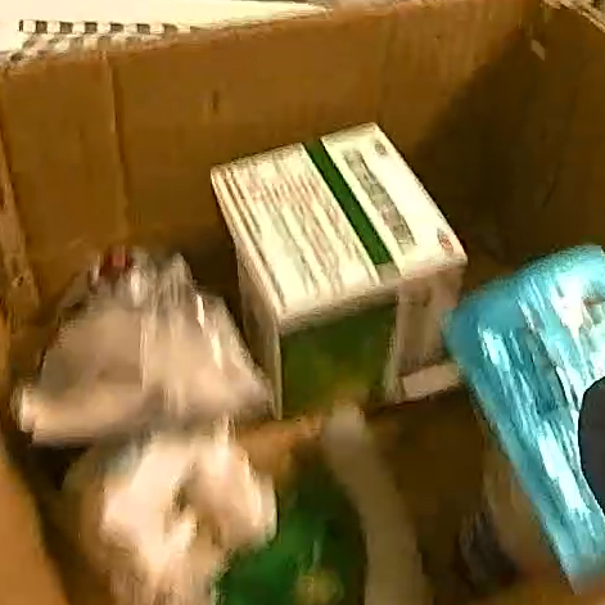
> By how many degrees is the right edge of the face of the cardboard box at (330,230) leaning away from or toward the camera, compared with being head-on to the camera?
away by 3°
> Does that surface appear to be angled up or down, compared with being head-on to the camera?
up
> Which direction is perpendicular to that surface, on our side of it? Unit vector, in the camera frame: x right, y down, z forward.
[0.02, -0.57, -0.82]
